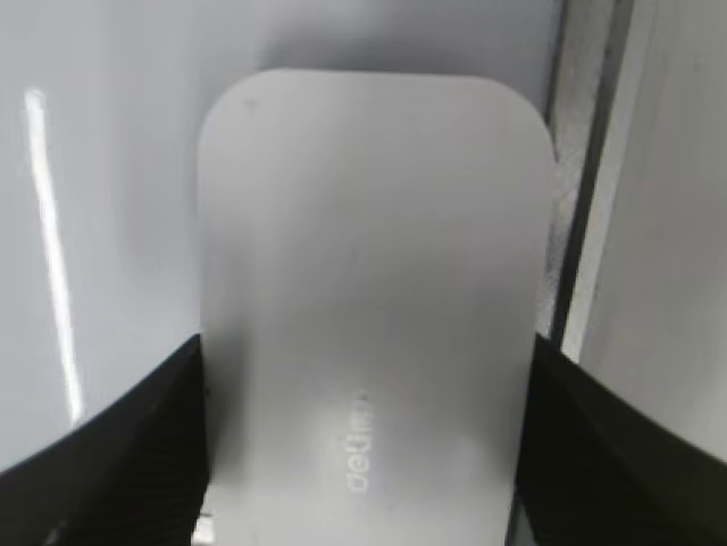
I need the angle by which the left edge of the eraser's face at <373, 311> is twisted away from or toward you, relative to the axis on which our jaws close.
3° away from me
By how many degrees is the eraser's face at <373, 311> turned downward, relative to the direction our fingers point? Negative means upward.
-11
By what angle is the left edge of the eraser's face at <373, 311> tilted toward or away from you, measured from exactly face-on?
1° away from me
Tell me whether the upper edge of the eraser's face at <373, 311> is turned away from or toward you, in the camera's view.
Toward me
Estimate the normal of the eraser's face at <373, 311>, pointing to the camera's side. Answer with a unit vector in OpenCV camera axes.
(-0.04, 0.26, -0.96)
